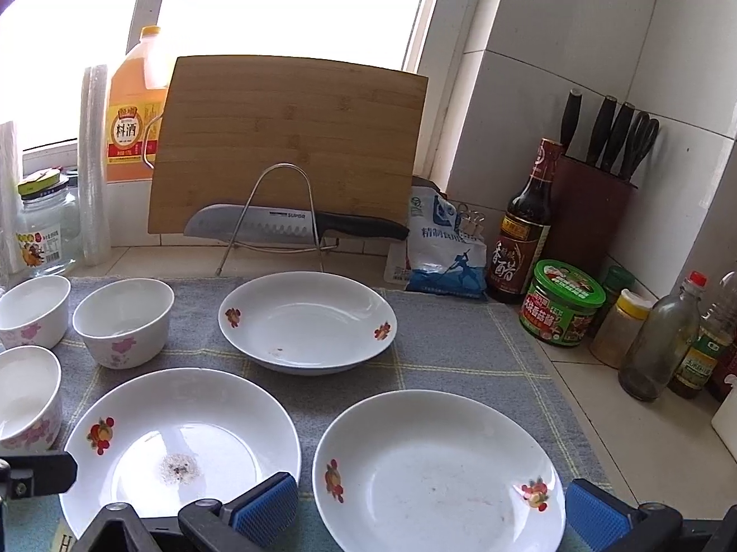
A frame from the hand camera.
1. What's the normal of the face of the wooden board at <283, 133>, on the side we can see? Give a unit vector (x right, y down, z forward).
x=0.19, y=0.13, z=-0.97
